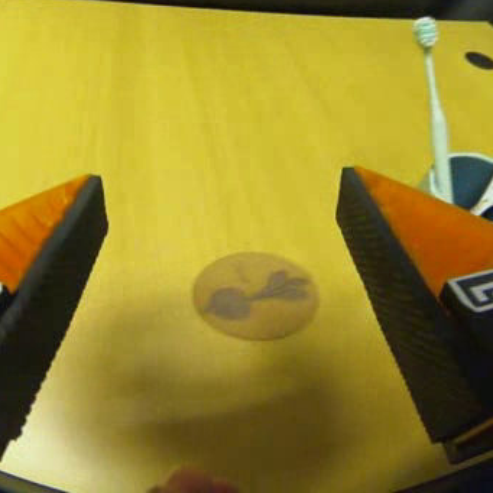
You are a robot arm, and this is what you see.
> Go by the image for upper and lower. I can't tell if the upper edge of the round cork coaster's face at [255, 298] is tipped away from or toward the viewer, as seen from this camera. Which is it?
away
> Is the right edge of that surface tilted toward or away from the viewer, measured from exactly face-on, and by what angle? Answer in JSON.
{"direction": "away", "degrees": 15}
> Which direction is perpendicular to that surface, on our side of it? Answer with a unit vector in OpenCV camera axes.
(0.23, -0.47, -0.85)
